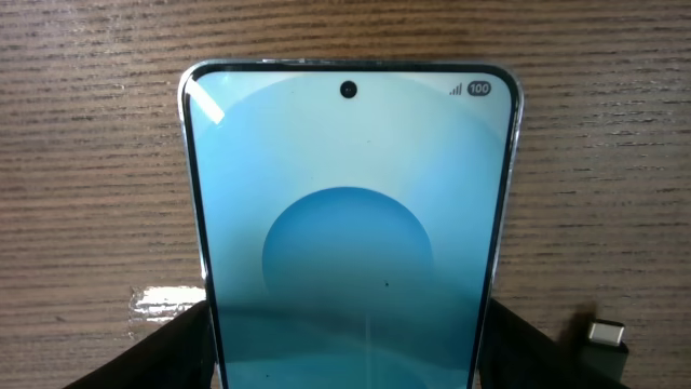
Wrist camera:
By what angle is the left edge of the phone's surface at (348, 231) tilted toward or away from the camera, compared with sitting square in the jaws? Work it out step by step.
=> Normal (right, down, forward): x=0.01, y=0.31, z=-0.95
Line between the fingertips: x=1.00, y=0.01, z=0.00
Result: toward the camera by 1 deg
